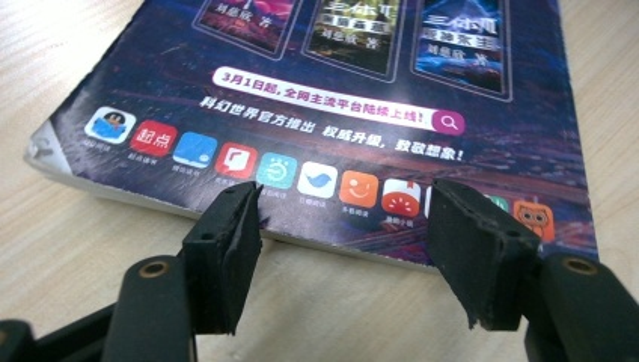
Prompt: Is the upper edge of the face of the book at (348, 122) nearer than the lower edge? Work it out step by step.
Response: Normal (right, down, forward): (0.05, -0.43, -0.90)
Result: No.

